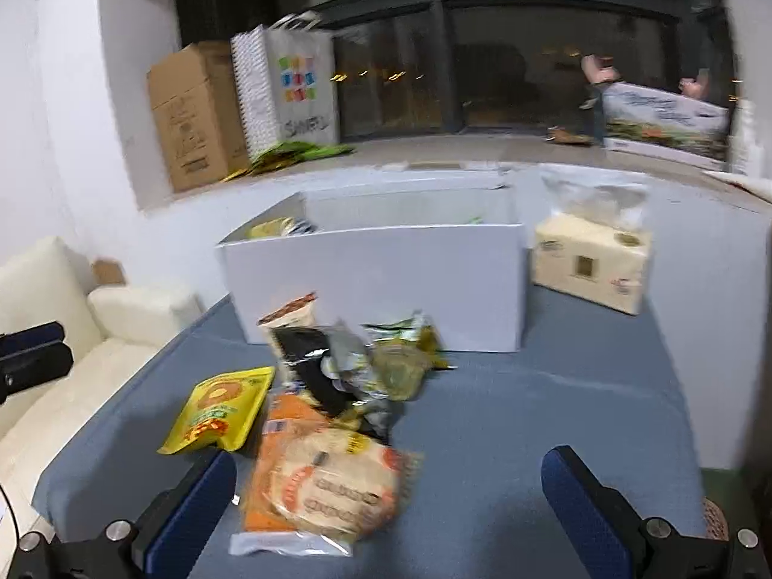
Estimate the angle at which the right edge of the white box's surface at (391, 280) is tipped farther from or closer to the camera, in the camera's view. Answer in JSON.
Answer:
{"direction": "closer", "degrees": 15}
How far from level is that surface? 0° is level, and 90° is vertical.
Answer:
90°
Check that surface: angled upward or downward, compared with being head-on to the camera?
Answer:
down
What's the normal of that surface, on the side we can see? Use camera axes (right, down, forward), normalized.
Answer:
x=-0.24, y=0.49, z=-0.84
